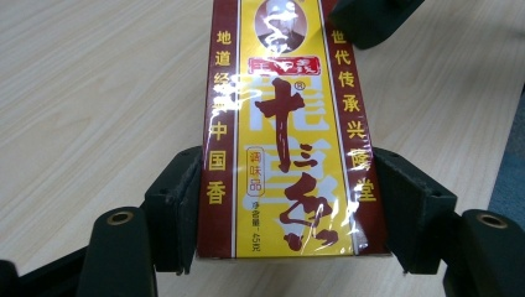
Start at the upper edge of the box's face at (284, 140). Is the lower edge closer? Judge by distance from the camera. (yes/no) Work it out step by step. Normal (right, down, forward): (0.02, -0.39, -0.92)
Result: Yes.
